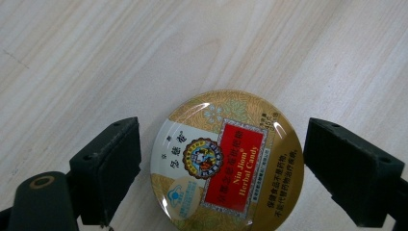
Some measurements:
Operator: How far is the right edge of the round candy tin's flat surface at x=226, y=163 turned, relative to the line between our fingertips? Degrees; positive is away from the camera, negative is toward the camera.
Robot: 1
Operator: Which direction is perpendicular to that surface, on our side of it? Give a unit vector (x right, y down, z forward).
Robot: x=0.01, y=-0.10, z=-0.99
